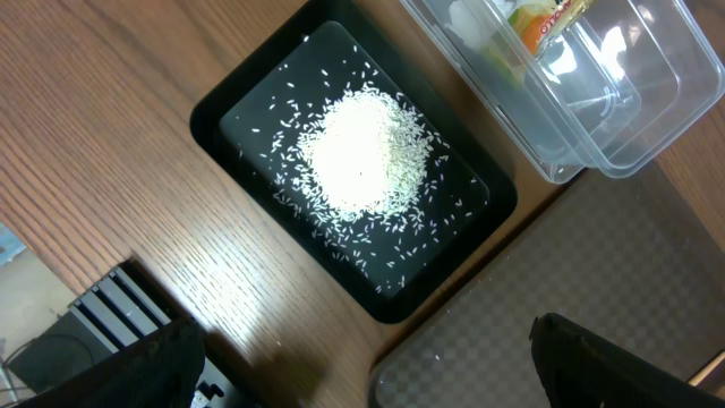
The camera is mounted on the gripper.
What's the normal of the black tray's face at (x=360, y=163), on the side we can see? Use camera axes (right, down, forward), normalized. x=0.10, y=0.05, z=-0.99
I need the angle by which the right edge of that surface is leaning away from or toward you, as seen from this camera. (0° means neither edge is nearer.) away from me by 5 deg
